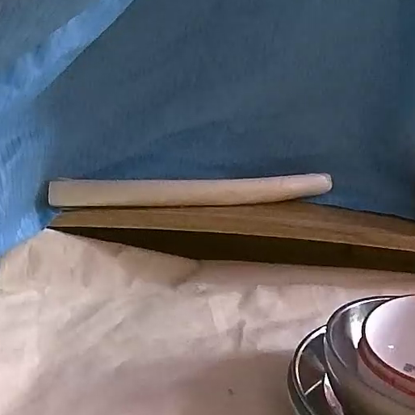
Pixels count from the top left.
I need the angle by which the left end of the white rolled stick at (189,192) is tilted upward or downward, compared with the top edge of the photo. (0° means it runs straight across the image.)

2° down

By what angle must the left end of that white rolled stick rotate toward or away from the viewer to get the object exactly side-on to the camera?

turn it 12° away from the viewer

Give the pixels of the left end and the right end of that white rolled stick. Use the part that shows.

(48,201) and (332,192)

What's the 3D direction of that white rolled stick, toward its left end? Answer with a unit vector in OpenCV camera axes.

[-0.98, 0.02, -0.22]

